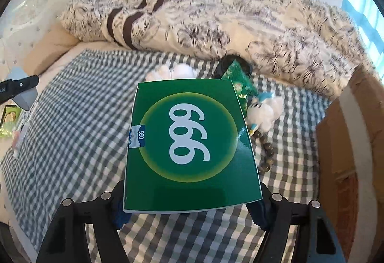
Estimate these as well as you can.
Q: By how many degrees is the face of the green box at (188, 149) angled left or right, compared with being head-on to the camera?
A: 0°.
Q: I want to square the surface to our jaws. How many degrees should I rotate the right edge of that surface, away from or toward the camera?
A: Turn it toward the camera by 1°.
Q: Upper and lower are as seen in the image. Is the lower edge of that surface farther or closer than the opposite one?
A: Closer.
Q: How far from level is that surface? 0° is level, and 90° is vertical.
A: 4°.
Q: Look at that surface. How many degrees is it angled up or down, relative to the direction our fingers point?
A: Up by 45°.
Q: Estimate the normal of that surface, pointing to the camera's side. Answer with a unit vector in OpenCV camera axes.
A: x=0.02, y=-0.48, z=-0.88
